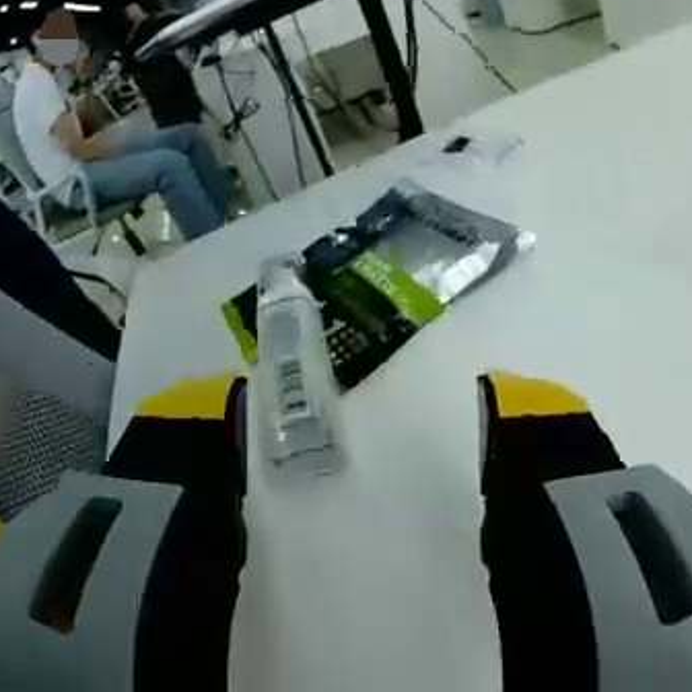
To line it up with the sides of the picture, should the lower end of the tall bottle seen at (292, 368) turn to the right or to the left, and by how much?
Turn it left by 5 deg.
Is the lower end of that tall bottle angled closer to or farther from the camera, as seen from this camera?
Closer.
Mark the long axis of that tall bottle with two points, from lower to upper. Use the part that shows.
(304, 476) and (283, 257)
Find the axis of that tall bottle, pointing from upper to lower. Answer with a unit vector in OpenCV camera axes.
x=0.16, y=0.71, z=-0.69
